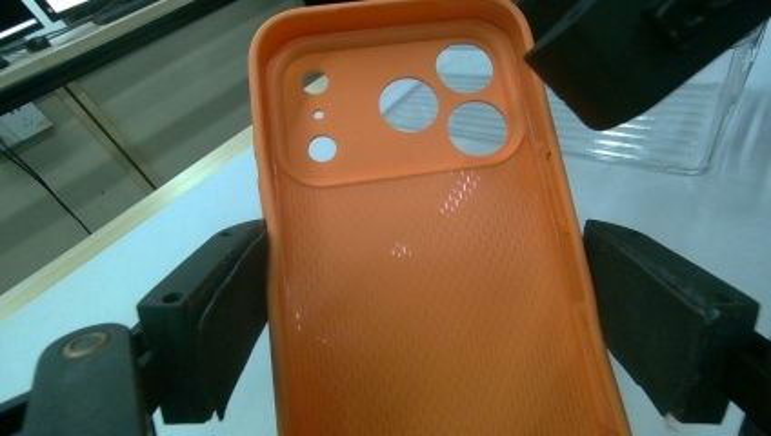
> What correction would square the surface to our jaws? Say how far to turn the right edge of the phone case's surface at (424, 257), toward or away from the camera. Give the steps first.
Normal (right, down, forward): x=0.04, y=-0.22, z=-0.98
Line between the fingertips: x=1.00, y=0.01, z=0.00
Result: turn it toward the camera by 2°
